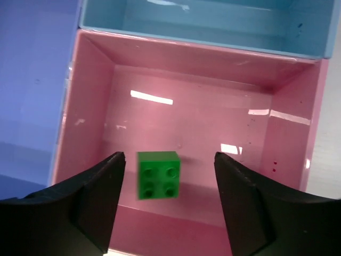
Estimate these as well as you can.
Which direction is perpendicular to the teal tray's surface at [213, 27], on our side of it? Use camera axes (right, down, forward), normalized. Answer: x=-0.11, y=0.01, z=-0.99
